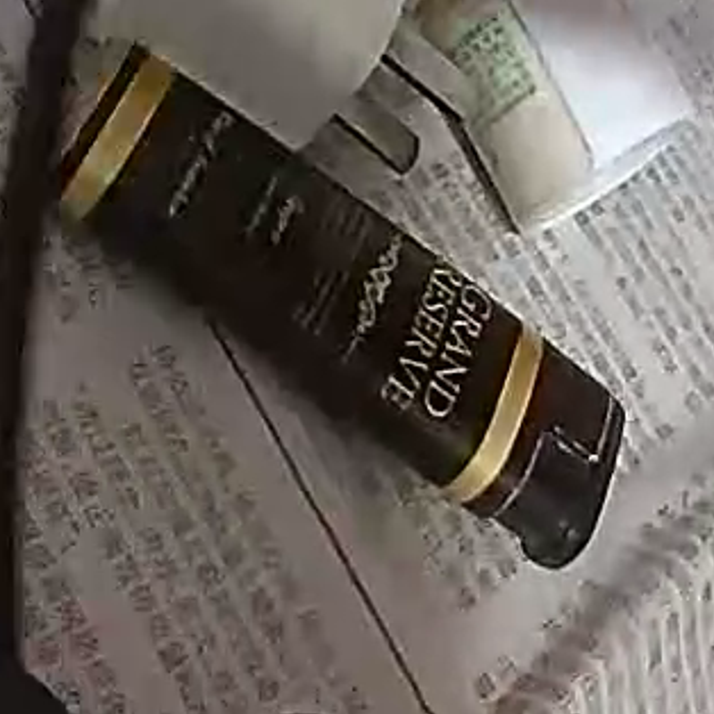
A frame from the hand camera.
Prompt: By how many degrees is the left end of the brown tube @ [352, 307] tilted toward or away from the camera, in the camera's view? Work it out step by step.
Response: Ends: left [83, 108]; right [608, 513]
Axis, right to left (right, down, forward): (-0.78, -0.57, -0.28)
Result: toward by 16°

